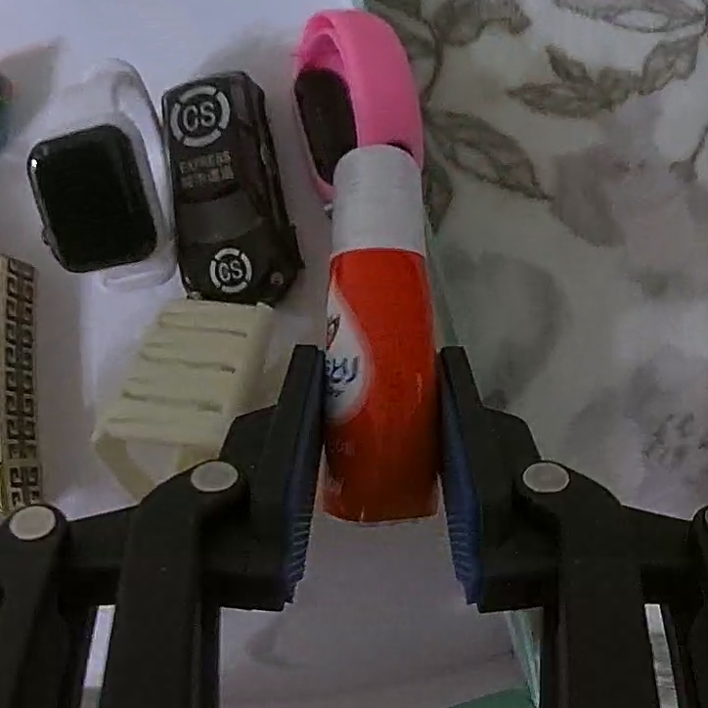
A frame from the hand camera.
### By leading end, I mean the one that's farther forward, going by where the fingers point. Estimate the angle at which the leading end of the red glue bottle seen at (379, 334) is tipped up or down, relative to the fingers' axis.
47 degrees up

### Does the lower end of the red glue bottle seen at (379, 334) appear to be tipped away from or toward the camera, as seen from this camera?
toward

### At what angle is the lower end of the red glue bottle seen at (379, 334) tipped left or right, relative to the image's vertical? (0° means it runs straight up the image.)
0 degrees

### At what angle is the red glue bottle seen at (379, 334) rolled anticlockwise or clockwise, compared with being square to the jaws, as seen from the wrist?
0 degrees

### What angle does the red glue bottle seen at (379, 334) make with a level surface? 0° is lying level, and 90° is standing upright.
8 degrees

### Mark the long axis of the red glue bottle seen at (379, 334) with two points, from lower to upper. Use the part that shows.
(378, 521) and (379, 145)

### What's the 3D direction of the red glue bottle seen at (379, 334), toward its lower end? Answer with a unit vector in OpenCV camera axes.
x=-0.02, y=0.97, z=-0.24

